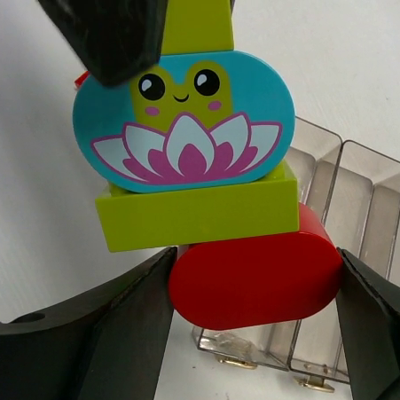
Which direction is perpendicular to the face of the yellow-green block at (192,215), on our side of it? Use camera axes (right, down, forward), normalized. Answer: [-0.02, 0.39, -0.92]
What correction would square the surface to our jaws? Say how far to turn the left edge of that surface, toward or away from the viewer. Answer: turn it 10 deg away from the viewer
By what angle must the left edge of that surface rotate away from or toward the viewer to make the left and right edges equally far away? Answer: turn it 2 deg toward the viewer
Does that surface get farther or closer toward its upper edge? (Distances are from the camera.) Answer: closer
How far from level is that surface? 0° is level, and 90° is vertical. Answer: 37 deg
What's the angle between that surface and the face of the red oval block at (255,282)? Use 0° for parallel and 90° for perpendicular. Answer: 3 deg
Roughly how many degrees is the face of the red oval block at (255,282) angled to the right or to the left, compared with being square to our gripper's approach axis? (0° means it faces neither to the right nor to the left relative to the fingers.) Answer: 8 deg right
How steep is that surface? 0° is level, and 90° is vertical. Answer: 38 deg
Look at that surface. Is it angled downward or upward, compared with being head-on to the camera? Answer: down
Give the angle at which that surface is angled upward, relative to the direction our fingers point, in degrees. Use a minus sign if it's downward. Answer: 24
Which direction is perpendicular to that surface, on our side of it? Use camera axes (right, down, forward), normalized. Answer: [-0.06, 0.41, -0.91]
